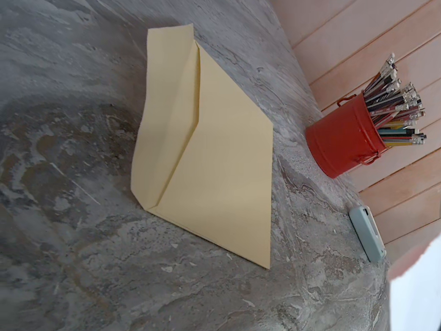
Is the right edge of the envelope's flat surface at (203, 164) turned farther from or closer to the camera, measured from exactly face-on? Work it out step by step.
Normal (right, down, forward): x=0.65, y=-0.48, z=-0.59
Result: farther

